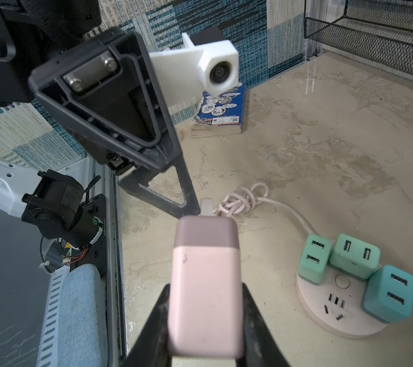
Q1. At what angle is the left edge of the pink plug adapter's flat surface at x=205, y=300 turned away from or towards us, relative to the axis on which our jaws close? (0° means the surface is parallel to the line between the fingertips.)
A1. Away from us by 3 deg.

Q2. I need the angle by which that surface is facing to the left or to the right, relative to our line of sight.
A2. To the left by 2 deg.

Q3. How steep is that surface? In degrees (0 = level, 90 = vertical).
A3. 19 deg.

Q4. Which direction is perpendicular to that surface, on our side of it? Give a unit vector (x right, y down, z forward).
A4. [-0.03, -0.44, -0.90]

